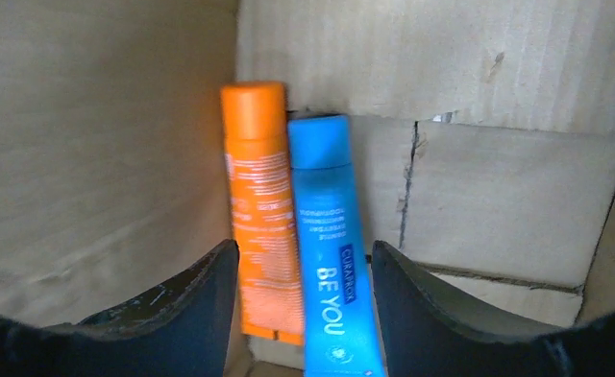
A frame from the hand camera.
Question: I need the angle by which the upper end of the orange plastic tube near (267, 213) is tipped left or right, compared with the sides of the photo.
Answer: Left by 4 deg

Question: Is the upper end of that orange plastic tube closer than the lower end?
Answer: Yep

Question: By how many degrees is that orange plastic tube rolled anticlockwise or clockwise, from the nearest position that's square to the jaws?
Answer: Anticlockwise by 1 deg

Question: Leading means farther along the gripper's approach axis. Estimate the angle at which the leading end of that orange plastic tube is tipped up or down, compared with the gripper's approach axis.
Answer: Up by 59 deg

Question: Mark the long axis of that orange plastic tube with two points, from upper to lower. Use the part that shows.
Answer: (257, 81) and (276, 347)

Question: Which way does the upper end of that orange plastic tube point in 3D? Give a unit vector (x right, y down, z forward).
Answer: [-0.03, -0.96, -0.29]

